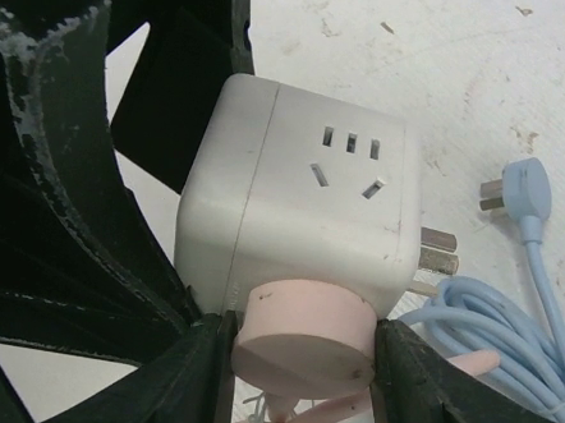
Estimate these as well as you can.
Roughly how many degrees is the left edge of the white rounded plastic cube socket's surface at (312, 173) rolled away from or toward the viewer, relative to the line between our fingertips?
toward the viewer by 11 degrees
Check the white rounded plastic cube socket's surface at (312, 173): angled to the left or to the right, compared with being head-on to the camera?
to the right
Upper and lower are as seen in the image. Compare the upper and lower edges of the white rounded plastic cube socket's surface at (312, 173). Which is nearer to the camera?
the lower edge
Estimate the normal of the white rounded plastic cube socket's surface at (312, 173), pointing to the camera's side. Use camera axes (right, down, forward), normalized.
x=0.16, y=-0.62, z=-0.77
